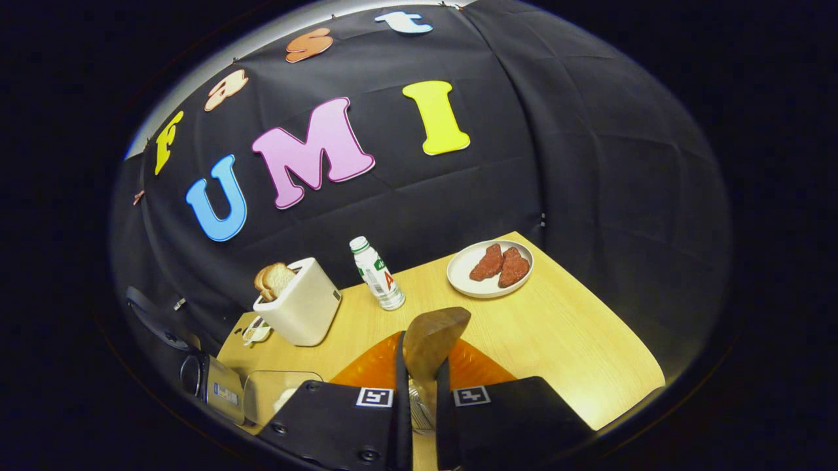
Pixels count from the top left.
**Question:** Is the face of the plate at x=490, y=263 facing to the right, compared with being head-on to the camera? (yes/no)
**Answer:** No.

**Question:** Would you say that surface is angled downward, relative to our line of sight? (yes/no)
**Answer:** No.

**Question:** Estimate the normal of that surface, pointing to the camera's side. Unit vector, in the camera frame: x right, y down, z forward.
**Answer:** [-0.47, -0.80, -0.38]

